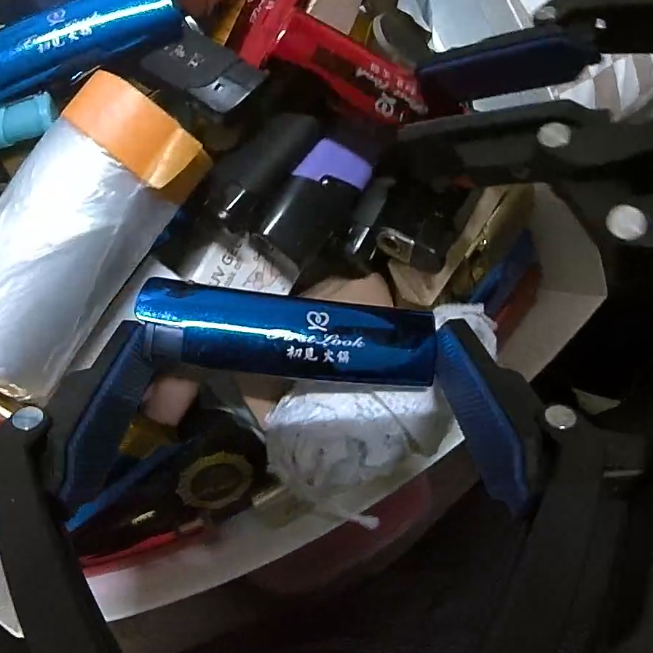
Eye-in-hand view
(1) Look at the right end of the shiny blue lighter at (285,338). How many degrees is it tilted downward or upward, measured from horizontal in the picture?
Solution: down by 10°
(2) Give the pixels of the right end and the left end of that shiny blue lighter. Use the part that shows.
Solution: (438,358) and (134,307)
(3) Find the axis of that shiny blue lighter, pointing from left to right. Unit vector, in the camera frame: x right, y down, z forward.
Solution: [0.98, 0.16, 0.12]
